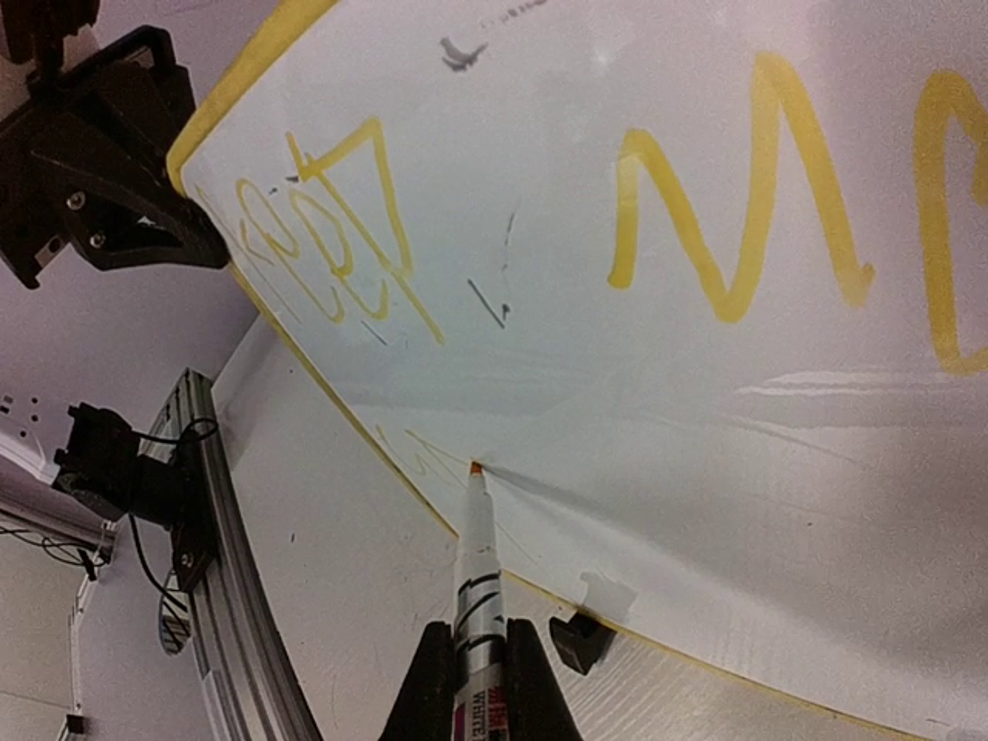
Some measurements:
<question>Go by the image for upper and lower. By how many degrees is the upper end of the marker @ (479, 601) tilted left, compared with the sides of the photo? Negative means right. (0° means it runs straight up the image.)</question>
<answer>0</answer>
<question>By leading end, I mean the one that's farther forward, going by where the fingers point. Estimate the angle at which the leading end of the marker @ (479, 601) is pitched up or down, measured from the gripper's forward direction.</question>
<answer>down by 5 deg</answer>
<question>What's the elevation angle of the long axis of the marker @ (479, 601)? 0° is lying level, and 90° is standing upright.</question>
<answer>28 deg</answer>
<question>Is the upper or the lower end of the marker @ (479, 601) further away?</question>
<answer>the upper end</answer>
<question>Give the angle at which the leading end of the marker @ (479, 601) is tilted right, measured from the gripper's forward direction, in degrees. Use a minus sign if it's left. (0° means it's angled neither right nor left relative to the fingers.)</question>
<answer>0</answer>
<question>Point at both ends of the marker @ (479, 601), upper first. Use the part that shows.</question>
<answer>(478, 462) and (479, 740)</answer>
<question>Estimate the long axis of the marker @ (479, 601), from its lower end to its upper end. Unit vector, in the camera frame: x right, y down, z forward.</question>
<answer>(-0.03, -0.37, 0.93)</answer>
